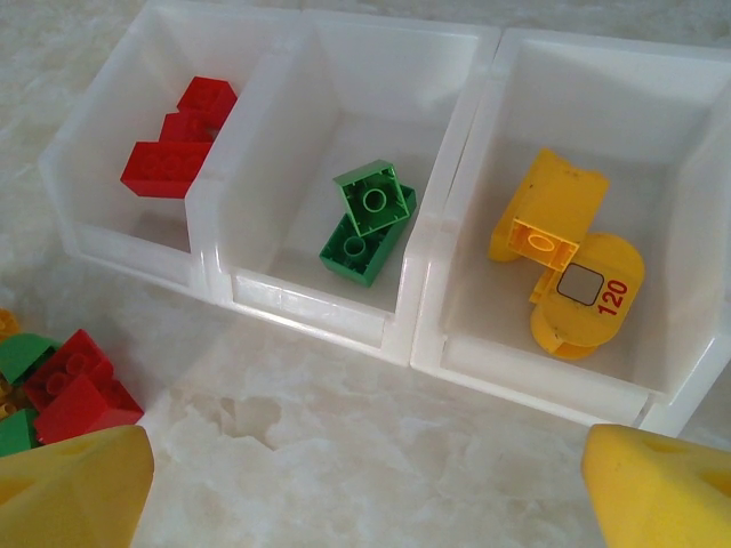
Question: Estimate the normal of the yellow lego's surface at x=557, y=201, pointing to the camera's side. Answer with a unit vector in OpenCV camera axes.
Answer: x=-0.16, y=-0.38, z=-0.91

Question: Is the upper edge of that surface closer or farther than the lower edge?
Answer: Farther

